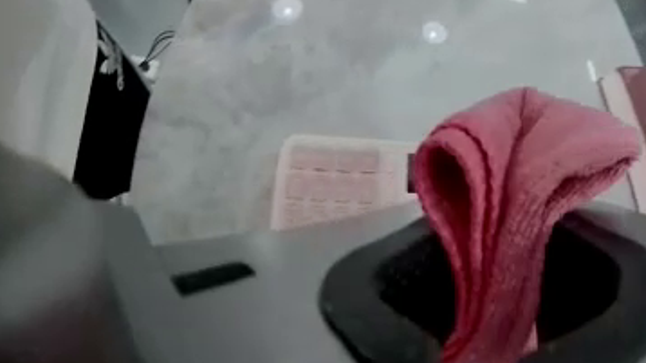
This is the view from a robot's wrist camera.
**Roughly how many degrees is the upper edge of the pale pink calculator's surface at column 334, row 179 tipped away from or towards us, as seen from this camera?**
7 deg away

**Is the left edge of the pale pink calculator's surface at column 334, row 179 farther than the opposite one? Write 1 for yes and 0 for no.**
1

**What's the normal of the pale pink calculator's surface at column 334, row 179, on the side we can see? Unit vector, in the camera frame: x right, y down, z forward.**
x=-0.20, y=-0.11, z=-0.97

